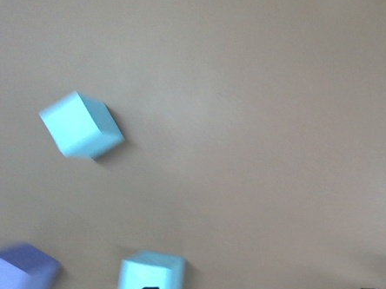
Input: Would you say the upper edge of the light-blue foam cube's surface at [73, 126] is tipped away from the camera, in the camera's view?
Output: yes
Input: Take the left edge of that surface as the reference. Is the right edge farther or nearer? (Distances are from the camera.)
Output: nearer
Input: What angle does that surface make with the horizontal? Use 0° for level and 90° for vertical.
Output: 1°
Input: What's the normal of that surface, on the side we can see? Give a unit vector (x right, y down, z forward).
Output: (-0.28, -0.09, -0.96)
